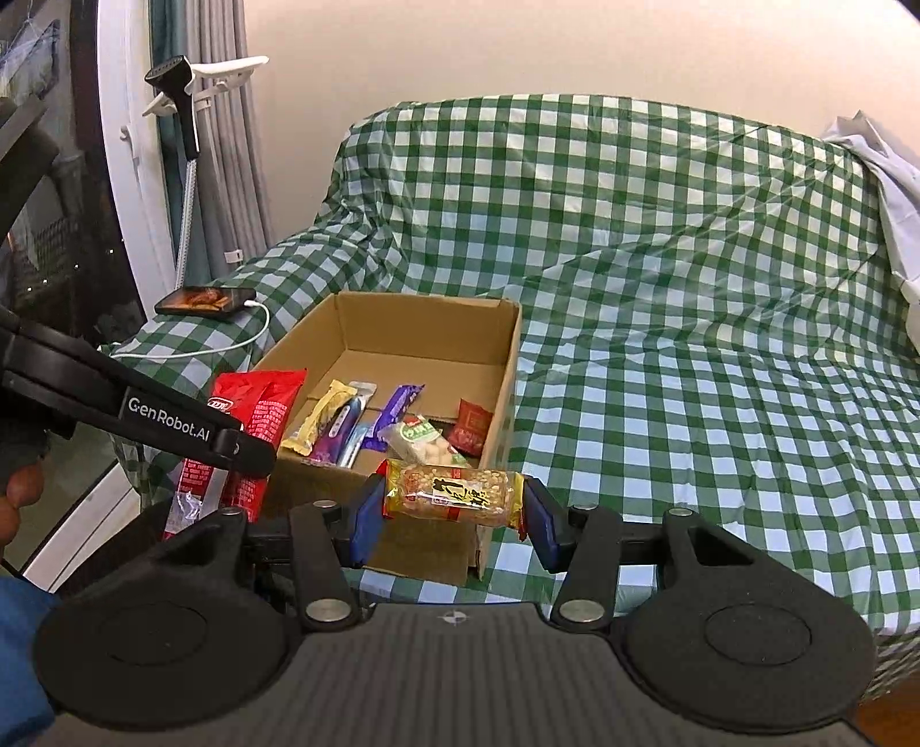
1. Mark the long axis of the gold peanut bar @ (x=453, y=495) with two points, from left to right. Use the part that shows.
(x=384, y=484) and (x=522, y=503)
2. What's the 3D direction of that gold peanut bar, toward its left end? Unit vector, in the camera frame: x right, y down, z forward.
[-0.99, -0.11, 0.11]
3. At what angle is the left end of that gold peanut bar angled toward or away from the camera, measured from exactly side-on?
Away from the camera by 5°
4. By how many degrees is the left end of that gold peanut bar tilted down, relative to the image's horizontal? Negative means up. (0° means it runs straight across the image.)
-8
